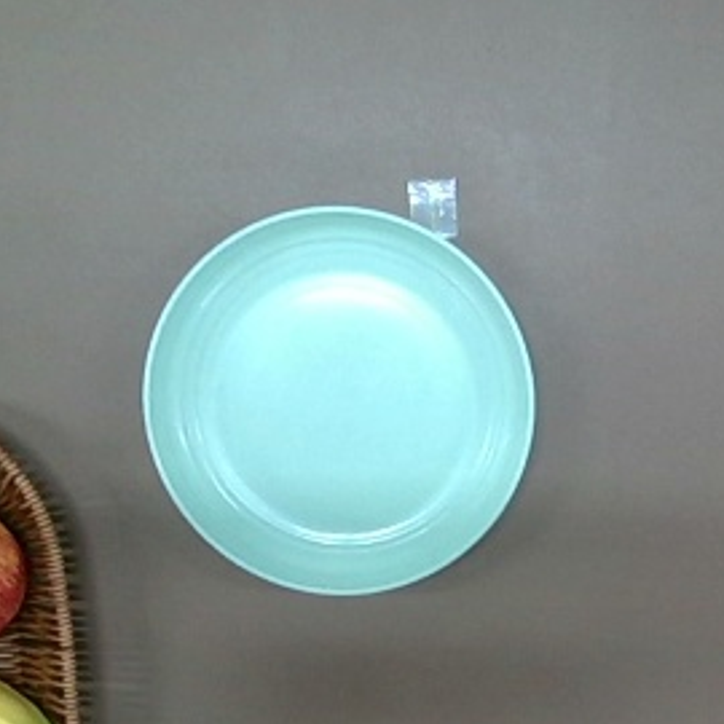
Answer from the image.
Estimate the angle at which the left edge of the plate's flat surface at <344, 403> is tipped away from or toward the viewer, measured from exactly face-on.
4° away from the viewer

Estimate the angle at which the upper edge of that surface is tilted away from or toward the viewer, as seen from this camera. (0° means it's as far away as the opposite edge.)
4° toward the viewer

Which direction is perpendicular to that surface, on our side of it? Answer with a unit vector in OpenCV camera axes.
(-0.06, 0.04, -1.00)

